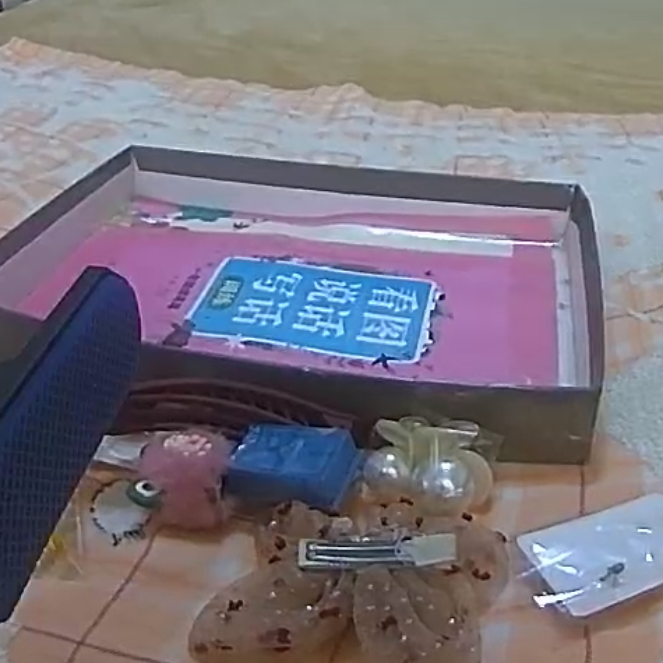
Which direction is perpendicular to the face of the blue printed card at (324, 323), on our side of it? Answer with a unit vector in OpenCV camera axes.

x=-0.01, y=-0.83, z=-0.56

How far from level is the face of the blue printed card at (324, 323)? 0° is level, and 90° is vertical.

3 degrees

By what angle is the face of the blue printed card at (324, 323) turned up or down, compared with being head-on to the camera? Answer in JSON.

{"direction": "up", "degrees": 57}

